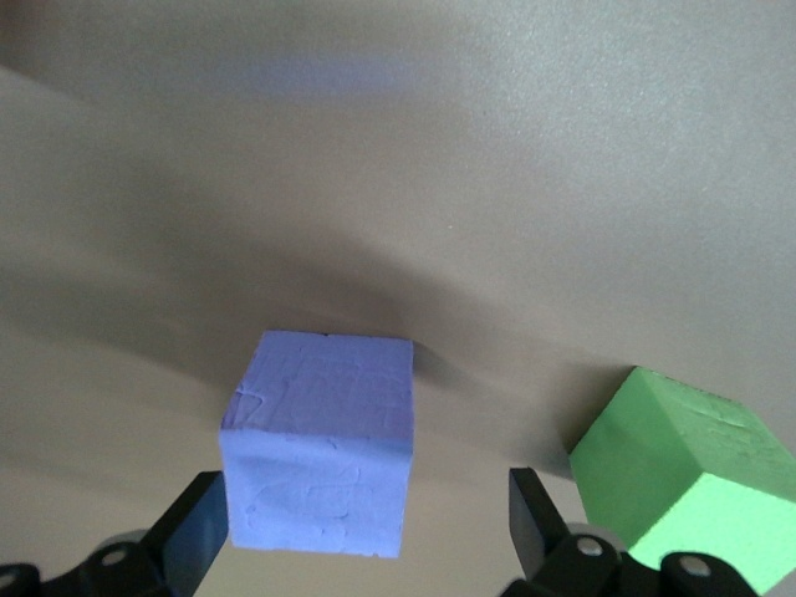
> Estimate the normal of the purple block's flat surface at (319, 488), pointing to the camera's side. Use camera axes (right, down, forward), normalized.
(-0.04, 0.42, -0.91)
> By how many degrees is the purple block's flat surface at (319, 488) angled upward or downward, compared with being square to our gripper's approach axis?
down by 18 degrees
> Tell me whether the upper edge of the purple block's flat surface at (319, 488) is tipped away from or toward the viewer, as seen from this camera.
toward
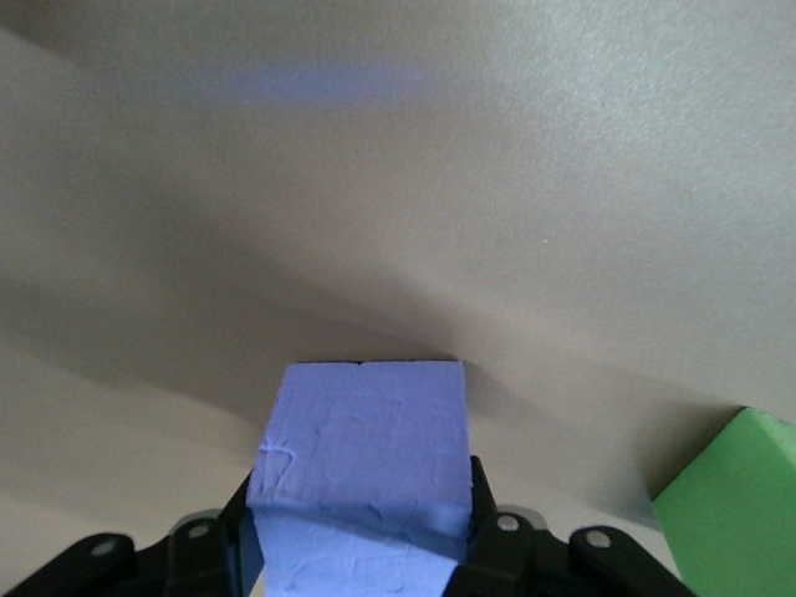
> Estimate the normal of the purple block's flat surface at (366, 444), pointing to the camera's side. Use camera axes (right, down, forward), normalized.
(-0.04, -0.85, -0.53)
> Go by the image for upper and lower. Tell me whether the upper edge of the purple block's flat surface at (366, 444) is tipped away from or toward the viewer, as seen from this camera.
away
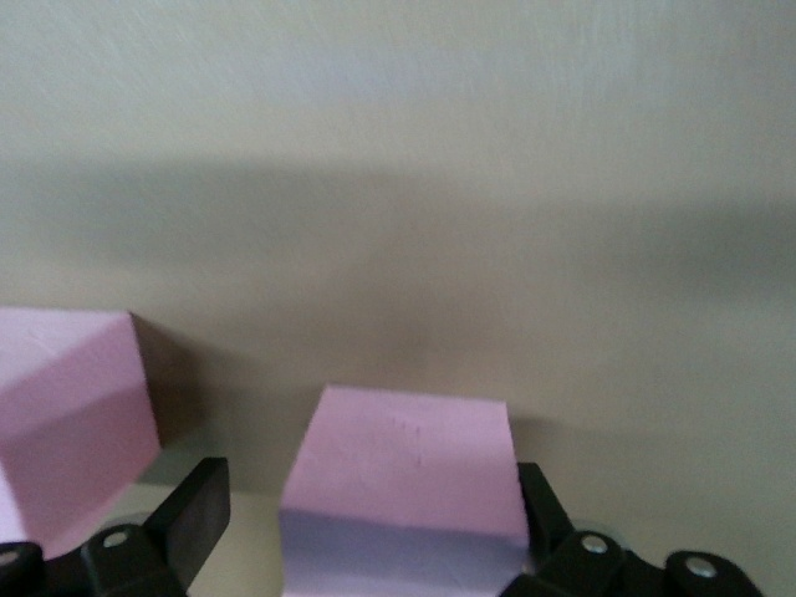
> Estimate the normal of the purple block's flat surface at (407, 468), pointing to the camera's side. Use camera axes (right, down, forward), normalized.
(0.06, -0.89, -0.45)
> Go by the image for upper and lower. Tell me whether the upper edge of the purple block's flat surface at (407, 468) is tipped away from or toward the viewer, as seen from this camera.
away
